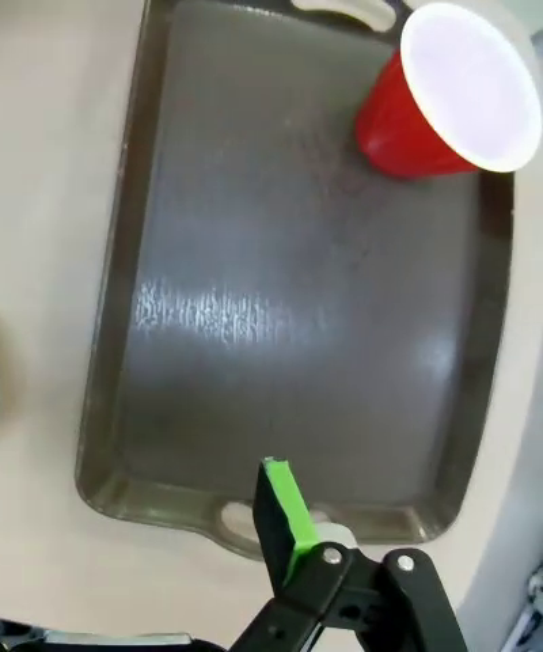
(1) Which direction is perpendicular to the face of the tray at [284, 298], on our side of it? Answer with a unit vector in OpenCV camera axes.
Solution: (0.24, 0.07, -0.97)
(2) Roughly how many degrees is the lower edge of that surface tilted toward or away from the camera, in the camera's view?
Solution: 1° away from the camera
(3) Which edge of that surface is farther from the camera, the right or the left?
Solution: the right edge
